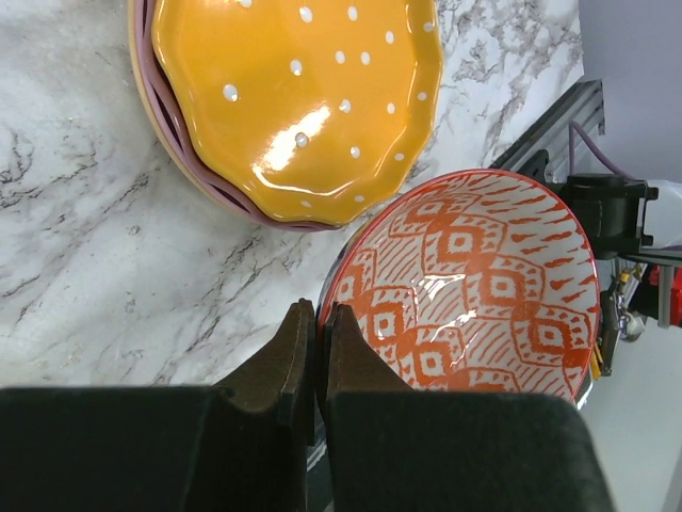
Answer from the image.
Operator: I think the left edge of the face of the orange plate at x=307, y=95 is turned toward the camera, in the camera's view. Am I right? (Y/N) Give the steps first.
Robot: Normal (right, down, forward): (0.62, 0.18, -0.76)
Result: Y
